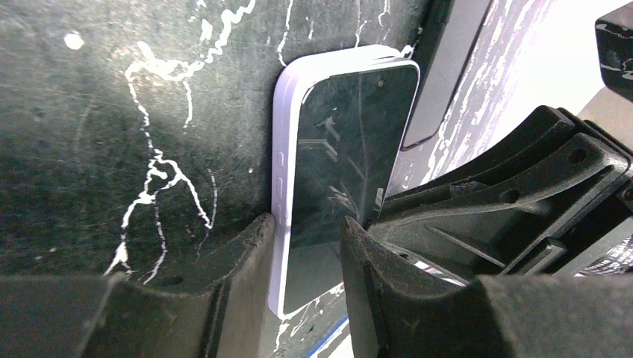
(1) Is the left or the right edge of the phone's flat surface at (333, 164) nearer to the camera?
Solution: the left edge
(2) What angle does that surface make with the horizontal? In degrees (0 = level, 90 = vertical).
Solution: 12 deg
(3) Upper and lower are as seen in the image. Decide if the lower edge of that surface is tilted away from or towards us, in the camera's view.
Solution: away
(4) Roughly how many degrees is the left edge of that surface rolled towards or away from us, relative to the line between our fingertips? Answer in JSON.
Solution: {"direction": "towards", "degrees": 37}
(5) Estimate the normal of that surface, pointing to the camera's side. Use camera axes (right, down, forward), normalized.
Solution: x=0.61, y=0.48, z=-0.63
